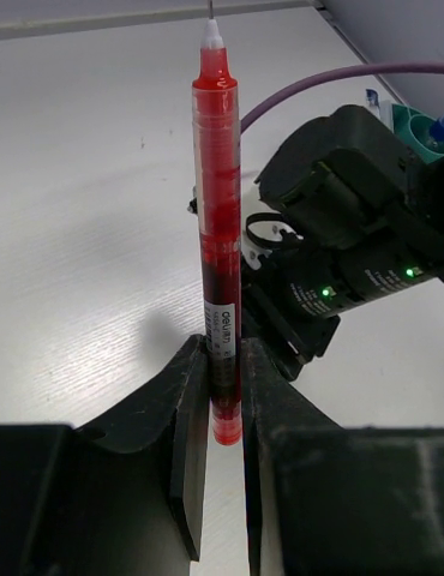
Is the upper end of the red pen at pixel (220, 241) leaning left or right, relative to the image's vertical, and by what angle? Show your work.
Ends: upper (212, 17); lower (227, 444)
Result: Left by 2°

